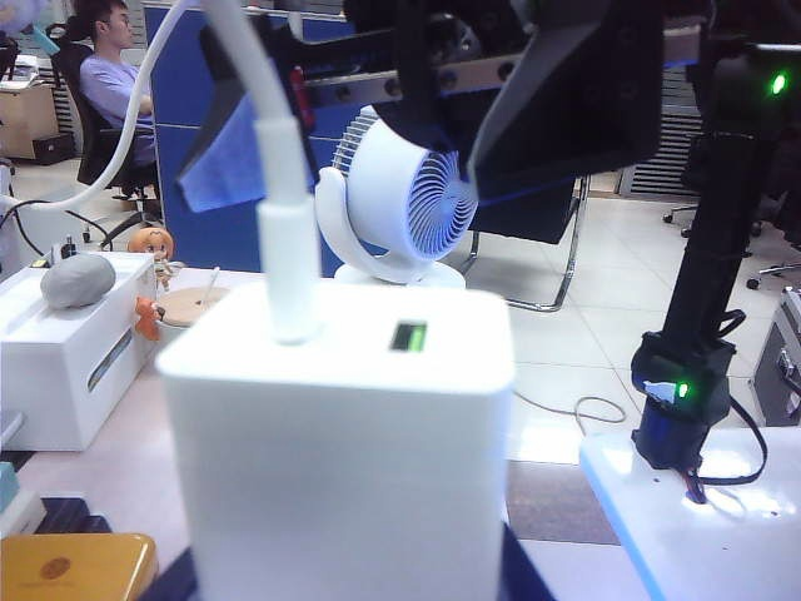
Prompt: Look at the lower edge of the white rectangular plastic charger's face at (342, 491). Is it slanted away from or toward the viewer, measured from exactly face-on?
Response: away from the viewer

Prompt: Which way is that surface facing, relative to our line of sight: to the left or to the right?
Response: to the left

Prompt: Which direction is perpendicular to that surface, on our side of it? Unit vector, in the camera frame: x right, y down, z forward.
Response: x=-0.09, y=0.40, z=-0.91

